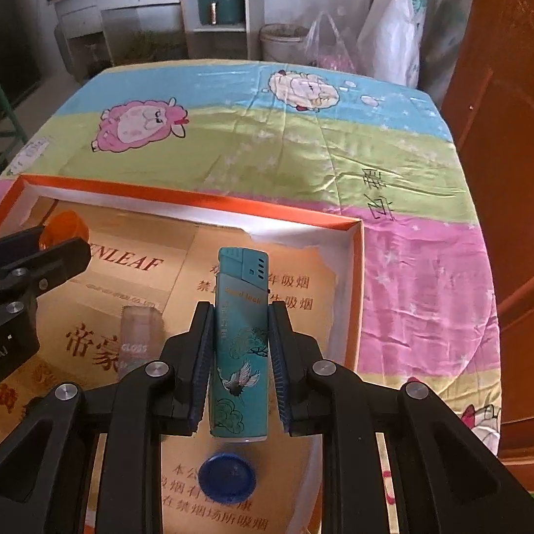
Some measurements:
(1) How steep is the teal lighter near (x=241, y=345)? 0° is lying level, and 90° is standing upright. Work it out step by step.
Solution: Ends: upper (x=243, y=247); lower (x=238, y=441)
Axis, lower to upper (right, down, forward): [-0.02, -0.91, 0.42]
Up: [0.03, -0.48, -0.88]
Result: 4 deg
